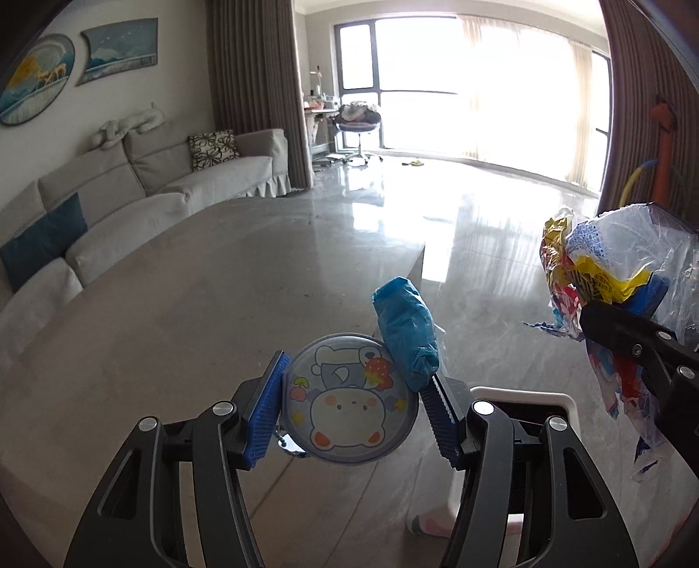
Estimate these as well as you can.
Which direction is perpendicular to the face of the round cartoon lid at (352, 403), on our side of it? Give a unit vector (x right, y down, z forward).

(-0.02, -0.52, -0.85)

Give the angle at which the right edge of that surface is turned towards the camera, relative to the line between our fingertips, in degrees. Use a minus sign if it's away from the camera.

2

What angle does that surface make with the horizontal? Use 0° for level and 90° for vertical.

23°

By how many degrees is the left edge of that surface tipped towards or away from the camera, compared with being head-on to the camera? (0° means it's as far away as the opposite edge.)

Away from the camera by 1°

